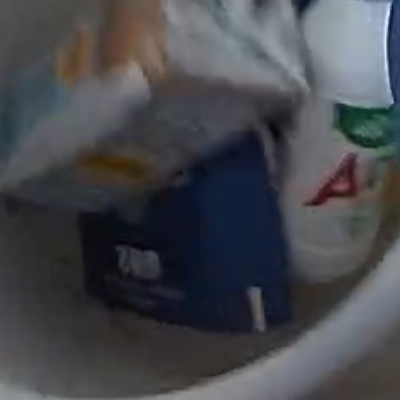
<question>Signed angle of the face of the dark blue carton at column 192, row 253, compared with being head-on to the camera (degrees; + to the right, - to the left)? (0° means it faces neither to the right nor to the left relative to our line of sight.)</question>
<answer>-24</answer>
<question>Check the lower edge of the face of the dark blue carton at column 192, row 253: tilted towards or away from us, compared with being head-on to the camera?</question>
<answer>away</answer>
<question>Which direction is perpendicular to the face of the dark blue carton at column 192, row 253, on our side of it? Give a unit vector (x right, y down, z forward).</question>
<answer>[-0.40, 0.11, -0.91]</answer>
